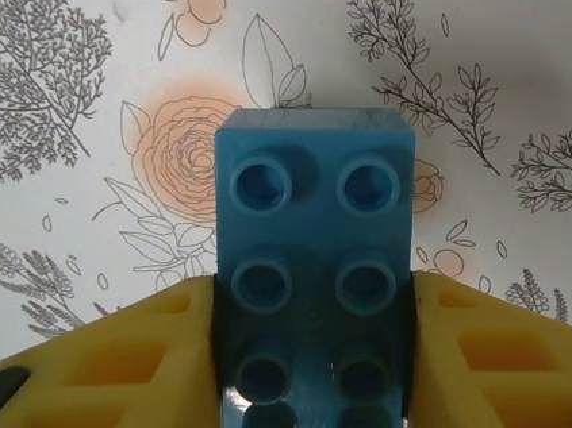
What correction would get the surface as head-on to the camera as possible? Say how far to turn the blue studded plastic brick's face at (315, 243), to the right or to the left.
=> 0 degrees
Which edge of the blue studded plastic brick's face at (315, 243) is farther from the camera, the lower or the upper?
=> lower
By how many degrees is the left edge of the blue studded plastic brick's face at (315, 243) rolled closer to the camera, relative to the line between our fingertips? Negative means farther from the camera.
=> -1
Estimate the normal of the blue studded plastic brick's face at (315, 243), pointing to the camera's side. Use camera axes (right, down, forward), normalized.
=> (-0.06, 0.28, -0.96)
